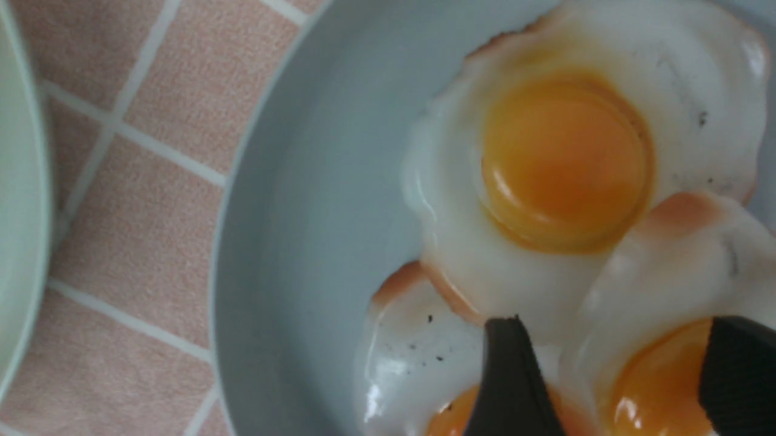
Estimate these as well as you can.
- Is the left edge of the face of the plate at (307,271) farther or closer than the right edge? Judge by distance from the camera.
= Closer.
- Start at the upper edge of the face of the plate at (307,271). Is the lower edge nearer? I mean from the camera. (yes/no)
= No.
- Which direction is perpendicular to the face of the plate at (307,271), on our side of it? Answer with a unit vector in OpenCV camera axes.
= x=0.27, y=0.22, z=-0.94
